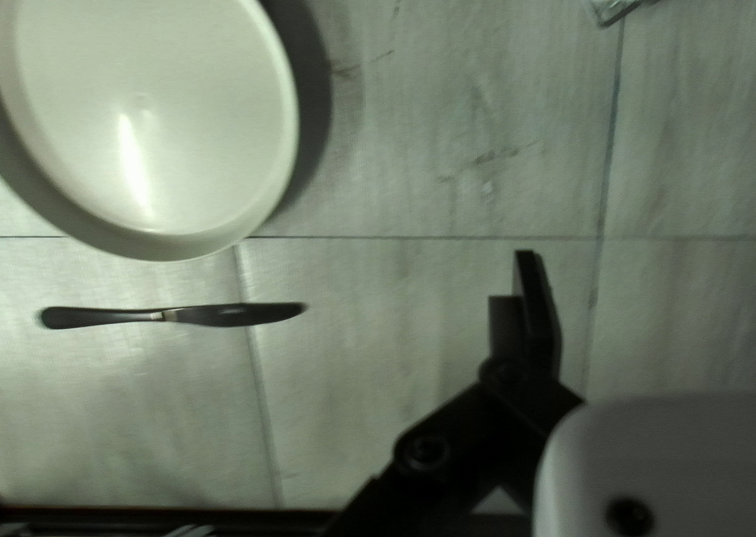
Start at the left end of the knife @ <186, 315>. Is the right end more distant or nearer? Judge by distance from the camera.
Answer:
Nearer.
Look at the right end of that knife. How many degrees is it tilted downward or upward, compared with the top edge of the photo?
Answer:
1° up.
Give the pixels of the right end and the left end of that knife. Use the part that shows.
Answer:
<306, 313> and <40, 318>
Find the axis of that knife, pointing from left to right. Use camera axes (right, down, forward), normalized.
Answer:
x=0.98, y=-0.02, z=-0.20
